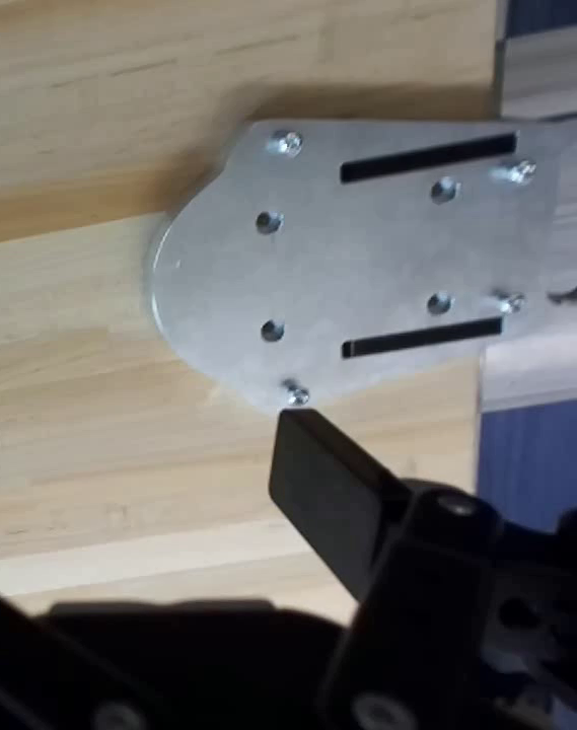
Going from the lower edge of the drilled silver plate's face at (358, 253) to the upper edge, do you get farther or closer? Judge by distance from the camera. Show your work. Normal (right, down, forward): x=0.38, y=0.36, z=-0.85
Result: closer
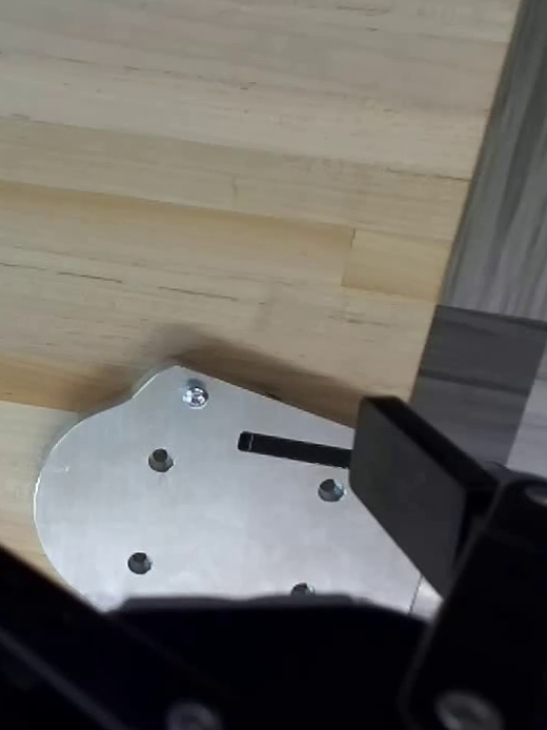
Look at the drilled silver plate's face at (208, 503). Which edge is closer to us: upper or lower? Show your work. Normal (right, down, forward): x=0.21, y=0.27, z=-0.94
Result: upper
